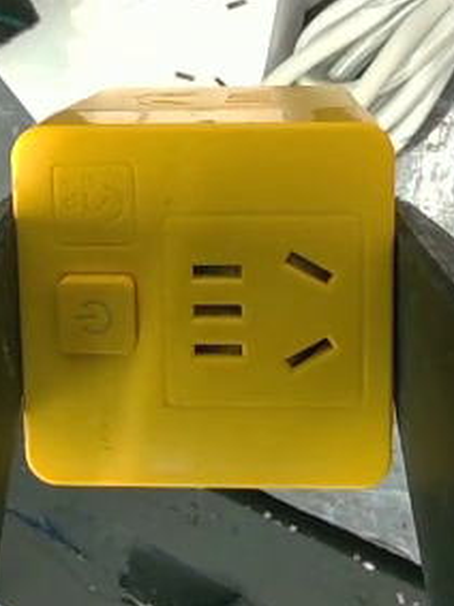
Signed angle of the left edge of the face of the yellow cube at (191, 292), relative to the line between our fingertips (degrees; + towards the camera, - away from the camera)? -4
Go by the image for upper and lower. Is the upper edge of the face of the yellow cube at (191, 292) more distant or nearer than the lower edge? Nearer.
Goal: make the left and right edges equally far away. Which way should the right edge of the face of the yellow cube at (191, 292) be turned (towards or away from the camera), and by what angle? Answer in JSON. {"turn": "away", "degrees": 6}
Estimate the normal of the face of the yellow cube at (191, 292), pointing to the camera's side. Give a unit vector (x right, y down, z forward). (-0.06, 0.27, -0.96)
